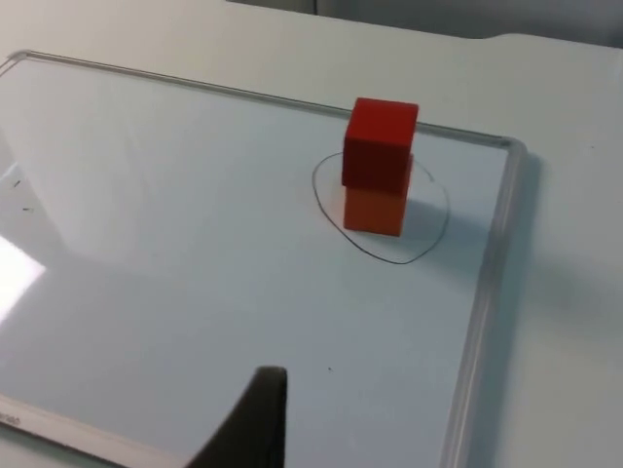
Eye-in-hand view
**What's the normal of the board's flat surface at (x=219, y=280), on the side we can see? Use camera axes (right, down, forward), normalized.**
[-0.02, -0.68, -0.74]

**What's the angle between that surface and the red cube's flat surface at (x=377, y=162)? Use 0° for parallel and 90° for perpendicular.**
88 degrees

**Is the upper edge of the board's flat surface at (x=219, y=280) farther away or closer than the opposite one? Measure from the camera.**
Farther away

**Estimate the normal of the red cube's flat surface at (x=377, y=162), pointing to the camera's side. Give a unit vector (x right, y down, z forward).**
[-0.20, 0.75, -0.63]

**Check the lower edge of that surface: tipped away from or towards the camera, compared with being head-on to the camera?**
Away from the camera

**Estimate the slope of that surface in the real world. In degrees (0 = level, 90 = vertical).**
87 degrees

